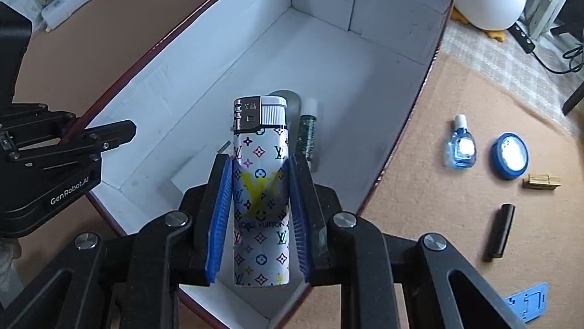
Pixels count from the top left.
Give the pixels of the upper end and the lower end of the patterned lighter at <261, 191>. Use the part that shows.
<262, 95> and <260, 286>
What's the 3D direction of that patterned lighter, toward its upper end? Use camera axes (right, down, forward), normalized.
(-0.01, -1.00, 0.05)
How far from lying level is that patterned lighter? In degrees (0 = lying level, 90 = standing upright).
17 degrees
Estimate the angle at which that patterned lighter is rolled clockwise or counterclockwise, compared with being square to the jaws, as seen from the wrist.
1 degree clockwise
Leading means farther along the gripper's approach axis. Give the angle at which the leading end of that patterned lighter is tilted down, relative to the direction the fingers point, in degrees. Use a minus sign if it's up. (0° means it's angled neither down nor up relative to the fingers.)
-58
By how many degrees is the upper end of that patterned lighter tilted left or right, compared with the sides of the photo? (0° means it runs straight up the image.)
1 degree right
